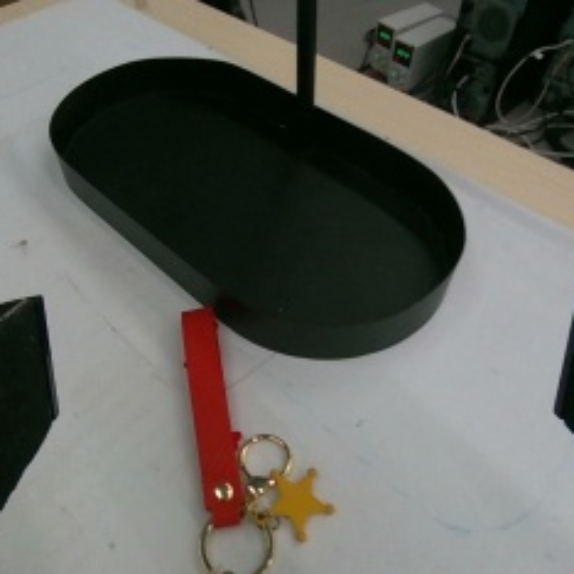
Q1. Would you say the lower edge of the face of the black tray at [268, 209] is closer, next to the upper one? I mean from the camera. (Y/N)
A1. Y

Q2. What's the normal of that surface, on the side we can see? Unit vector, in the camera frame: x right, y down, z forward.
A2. (0.02, -0.64, -0.77)

